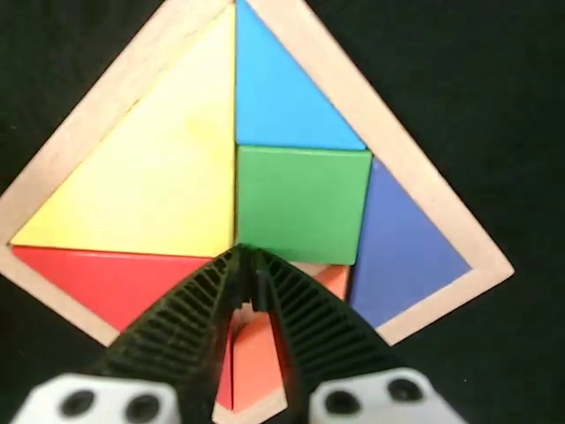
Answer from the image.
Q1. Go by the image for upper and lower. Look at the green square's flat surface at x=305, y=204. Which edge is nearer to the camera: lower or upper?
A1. upper

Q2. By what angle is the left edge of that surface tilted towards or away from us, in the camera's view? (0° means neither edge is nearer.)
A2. towards by 4 degrees

